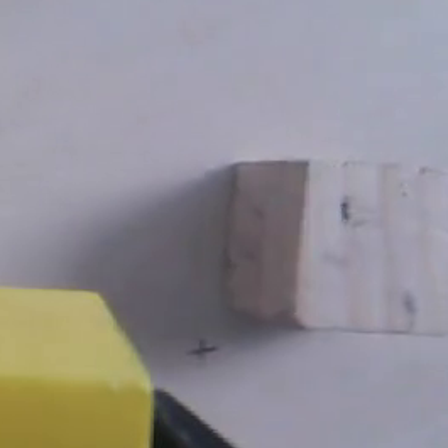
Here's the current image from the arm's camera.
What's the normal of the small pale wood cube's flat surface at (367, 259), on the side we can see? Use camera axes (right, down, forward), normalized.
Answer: [0.41, 0.06, -0.91]
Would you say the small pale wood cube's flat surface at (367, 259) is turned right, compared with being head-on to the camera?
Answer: Yes.
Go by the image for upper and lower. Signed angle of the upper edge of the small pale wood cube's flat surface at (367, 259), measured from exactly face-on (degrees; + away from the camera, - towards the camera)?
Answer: -7
